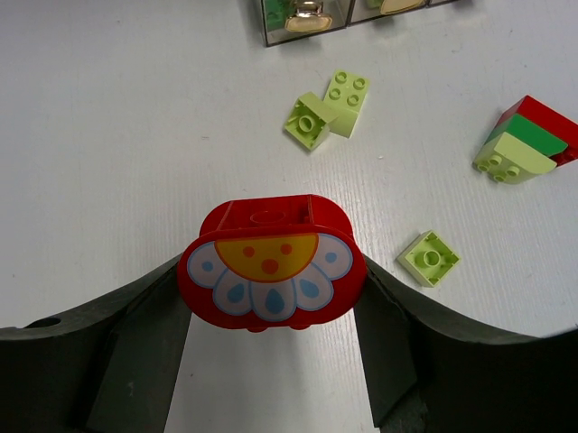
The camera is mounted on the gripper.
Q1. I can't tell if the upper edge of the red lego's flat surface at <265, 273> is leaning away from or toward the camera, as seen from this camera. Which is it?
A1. Toward the camera

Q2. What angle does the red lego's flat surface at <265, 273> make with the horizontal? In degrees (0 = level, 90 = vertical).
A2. 24 deg

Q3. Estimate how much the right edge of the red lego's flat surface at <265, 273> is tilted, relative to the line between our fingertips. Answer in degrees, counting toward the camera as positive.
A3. 1

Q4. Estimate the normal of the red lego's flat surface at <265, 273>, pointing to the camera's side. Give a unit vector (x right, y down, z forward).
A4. (-0.02, 0.23, -0.97)

